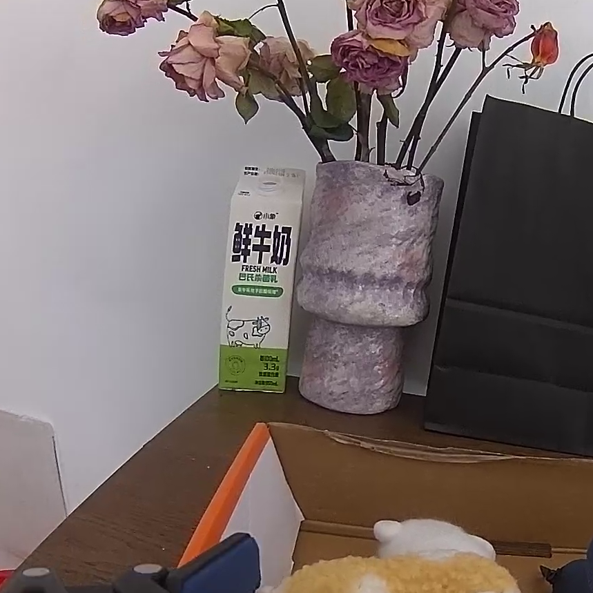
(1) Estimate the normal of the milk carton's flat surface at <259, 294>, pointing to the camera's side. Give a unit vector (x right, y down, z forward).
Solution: (-0.02, 0.15, -0.99)
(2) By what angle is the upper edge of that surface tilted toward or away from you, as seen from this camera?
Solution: toward me by 9°
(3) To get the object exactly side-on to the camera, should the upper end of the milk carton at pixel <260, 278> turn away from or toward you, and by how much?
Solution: turn it away from me by 7°
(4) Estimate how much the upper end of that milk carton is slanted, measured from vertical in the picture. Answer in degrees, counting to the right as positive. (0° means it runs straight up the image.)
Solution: 6
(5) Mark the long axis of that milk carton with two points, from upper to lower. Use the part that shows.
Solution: <274, 166> and <252, 391>
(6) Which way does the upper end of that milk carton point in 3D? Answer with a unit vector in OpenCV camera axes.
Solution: (0.10, -0.98, -0.15)
